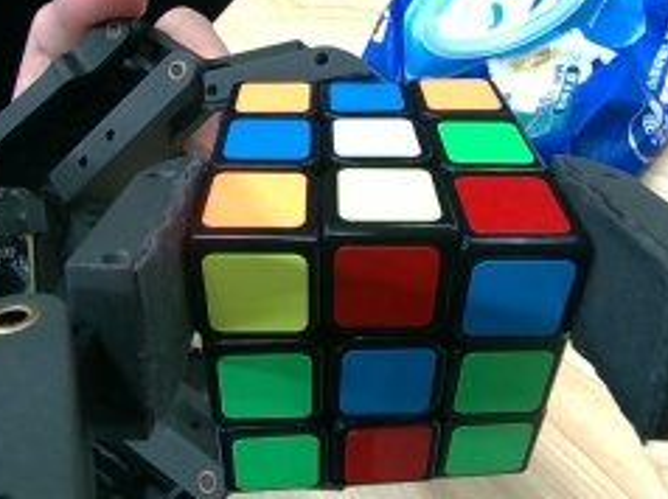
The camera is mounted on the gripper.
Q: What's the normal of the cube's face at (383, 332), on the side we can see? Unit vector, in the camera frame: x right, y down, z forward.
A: x=0.08, y=0.55, z=-0.83
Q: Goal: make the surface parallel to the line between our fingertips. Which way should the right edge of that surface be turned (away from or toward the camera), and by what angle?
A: turn it toward the camera by 4°
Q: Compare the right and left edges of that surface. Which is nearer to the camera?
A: the left edge
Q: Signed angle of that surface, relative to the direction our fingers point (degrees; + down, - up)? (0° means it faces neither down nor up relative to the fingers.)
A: 8
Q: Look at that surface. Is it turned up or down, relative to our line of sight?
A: down
